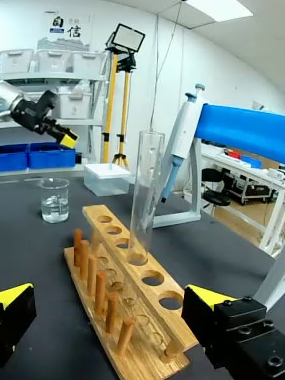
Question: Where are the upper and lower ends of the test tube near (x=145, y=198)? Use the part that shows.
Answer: (x=152, y=131) and (x=136, y=265)

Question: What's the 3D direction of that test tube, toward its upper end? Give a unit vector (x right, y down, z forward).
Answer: (0.10, -0.91, -0.39)

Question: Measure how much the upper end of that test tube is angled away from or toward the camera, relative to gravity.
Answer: 5 degrees toward

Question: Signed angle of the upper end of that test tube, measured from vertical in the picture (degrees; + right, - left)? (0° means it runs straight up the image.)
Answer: 7

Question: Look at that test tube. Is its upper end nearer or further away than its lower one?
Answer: nearer

